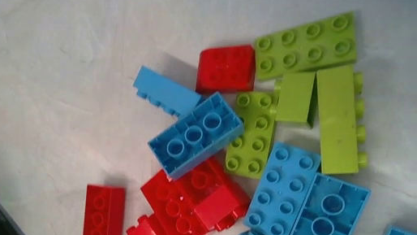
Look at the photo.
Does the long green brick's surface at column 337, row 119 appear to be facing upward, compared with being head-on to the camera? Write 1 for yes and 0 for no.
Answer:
1
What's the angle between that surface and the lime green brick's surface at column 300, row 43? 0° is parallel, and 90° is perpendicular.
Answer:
1 degree
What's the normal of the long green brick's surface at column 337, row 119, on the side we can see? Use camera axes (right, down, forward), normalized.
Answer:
(-0.39, -0.18, -0.90)
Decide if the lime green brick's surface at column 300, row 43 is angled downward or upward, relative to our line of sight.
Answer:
Upward
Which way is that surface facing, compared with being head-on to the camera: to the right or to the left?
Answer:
To the left
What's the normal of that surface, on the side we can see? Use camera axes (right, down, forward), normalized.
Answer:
(-0.38, -0.18, -0.91)
